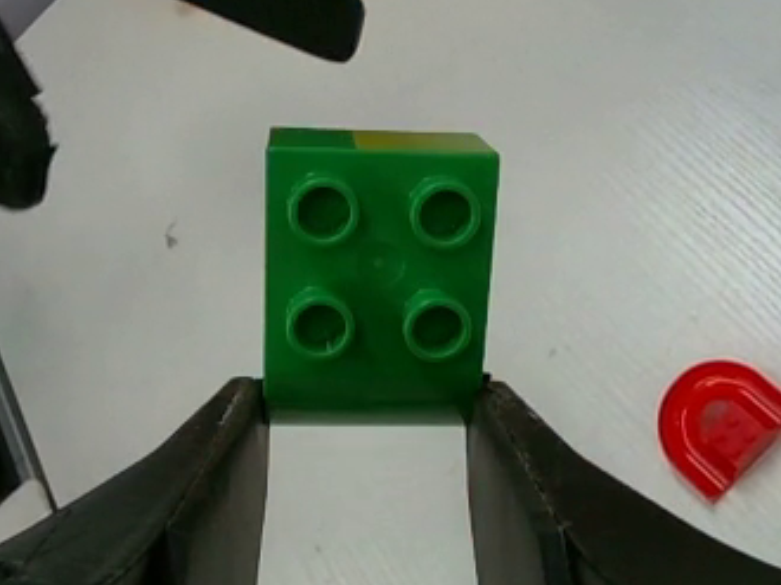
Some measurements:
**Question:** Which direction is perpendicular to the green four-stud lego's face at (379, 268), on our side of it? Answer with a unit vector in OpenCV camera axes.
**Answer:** x=0.08, y=0.27, z=-0.96

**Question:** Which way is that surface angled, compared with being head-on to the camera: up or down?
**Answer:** Down

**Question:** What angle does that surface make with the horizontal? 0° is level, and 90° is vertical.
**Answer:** 49 deg

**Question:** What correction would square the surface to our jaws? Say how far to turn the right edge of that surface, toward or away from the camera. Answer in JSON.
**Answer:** {"turn": "toward", "degrees": 4}

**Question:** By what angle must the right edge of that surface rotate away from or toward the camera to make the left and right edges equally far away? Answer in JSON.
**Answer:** {"turn": "toward", "degrees": 4}

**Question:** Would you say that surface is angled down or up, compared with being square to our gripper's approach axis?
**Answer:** Up

